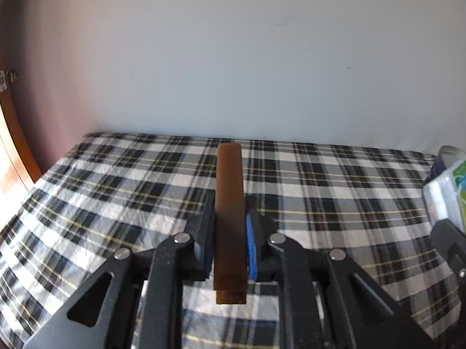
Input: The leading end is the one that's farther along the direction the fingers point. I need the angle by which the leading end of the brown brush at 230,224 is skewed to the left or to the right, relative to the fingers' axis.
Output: To the left by 2°
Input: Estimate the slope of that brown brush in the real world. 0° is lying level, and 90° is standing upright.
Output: 18°
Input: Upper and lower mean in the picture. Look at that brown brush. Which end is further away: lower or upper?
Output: The upper end
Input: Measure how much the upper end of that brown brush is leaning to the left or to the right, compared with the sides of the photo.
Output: To the left by 2°
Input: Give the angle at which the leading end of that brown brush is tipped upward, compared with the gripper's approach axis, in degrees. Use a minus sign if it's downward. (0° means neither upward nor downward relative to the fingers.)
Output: 36
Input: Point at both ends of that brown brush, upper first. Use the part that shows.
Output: 228,142 and 233,304
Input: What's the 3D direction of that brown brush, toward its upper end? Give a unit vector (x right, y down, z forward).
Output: x=-0.04, y=-0.85, z=0.53
